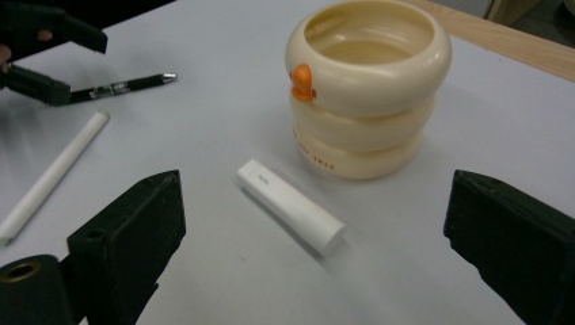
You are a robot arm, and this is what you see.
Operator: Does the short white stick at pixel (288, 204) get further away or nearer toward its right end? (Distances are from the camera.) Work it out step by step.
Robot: Ends: right (339, 243); left (240, 168)
Axis, left to right (right, down, forward): (0.71, 0.47, -0.52)
Result: Nearer
